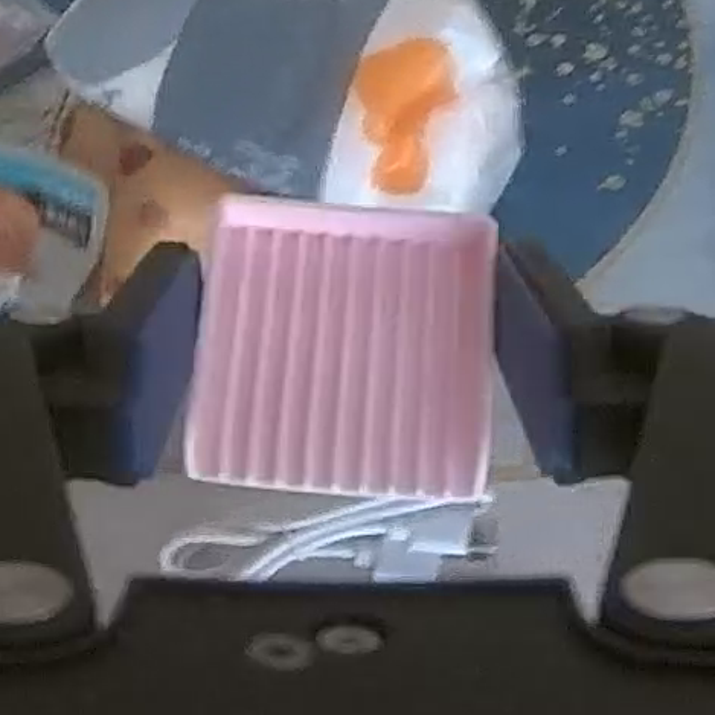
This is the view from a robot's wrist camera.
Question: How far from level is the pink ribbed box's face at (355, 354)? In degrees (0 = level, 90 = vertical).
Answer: 16°

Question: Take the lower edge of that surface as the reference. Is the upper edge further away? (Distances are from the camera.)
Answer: yes

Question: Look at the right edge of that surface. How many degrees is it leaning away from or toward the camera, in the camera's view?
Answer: 0°

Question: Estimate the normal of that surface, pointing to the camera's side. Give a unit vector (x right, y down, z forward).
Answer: x=0.00, y=-0.23, z=-0.97

